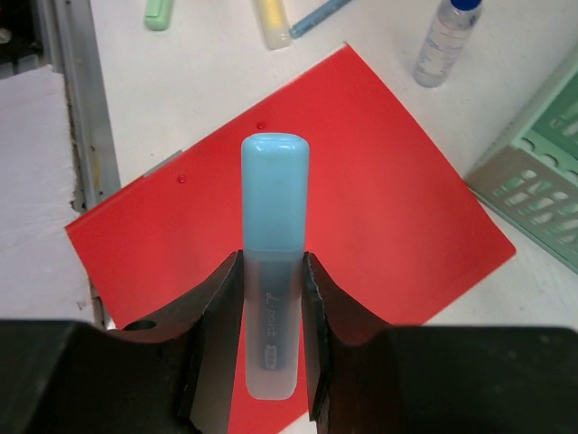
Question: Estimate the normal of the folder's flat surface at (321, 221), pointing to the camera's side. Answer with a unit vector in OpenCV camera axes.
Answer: (-0.05, -0.18, -0.98)

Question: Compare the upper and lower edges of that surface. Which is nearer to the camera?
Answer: lower

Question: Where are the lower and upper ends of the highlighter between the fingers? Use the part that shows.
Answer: (269, 400) and (276, 133)

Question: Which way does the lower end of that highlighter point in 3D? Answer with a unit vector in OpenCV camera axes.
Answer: (-0.04, 0.93, 0.35)

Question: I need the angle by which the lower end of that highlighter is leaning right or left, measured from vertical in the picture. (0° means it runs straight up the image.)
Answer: 1 degree left

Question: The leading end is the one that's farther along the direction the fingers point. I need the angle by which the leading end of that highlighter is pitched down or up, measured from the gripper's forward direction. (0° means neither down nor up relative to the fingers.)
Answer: 61 degrees up

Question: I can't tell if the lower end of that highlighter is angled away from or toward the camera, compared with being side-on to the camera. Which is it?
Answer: away

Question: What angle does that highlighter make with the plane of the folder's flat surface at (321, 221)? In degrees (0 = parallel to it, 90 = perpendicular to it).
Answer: 31 degrees

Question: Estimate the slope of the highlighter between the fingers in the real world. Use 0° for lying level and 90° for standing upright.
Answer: 34 degrees

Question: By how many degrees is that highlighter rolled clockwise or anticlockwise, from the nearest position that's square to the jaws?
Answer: 2 degrees clockwise

